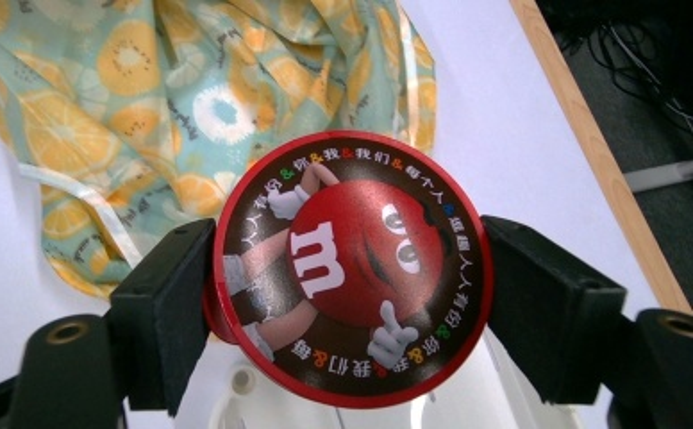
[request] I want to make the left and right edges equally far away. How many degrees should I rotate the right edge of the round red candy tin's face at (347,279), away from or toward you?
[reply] Turn it 10 deg toward me
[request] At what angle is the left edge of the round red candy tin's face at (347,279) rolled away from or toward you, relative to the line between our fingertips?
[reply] 5 deg toward me
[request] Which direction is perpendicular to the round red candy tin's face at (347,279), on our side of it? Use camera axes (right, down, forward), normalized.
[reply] [0.17, -0.23, -0.96]
